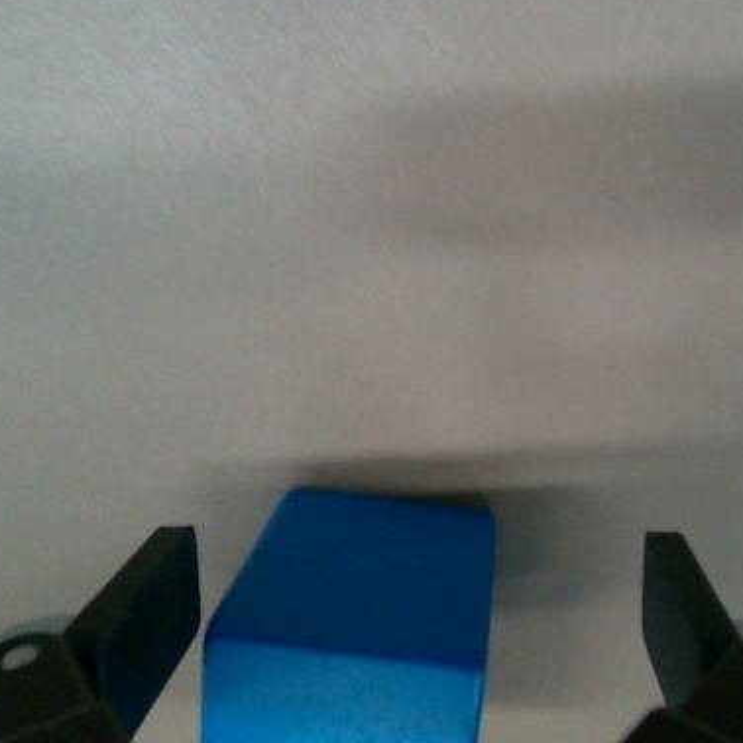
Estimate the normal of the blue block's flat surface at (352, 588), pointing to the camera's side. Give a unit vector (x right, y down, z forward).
(0.07, -0.92, -0.38)
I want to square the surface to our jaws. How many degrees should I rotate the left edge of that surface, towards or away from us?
turn it away from us by 7°
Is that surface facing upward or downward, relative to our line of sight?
up
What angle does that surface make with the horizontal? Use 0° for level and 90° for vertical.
90°
